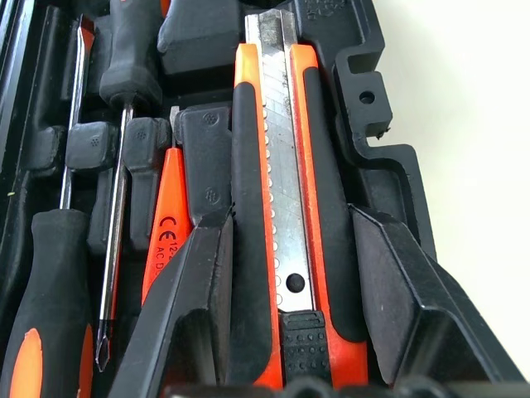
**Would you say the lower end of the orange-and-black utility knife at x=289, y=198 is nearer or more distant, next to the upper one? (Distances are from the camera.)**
nearer

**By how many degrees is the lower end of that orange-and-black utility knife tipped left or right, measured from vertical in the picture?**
5 deg right

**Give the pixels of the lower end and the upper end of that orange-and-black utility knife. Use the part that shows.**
x=307, y=388 and x=271, y=9

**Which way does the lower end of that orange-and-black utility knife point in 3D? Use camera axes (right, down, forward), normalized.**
x=0.07, y=0.95, z=-0.31

